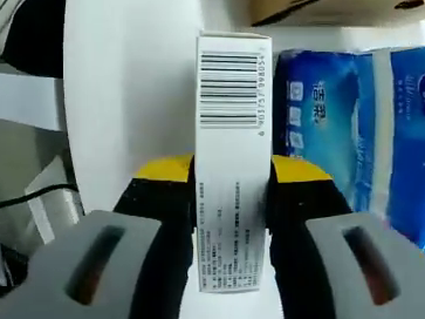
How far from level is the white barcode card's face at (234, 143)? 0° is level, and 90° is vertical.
15 degrees

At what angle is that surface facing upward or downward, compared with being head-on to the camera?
down by 9 degrees

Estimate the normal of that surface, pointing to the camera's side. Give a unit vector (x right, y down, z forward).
(0.06, 0.22, -0.97)

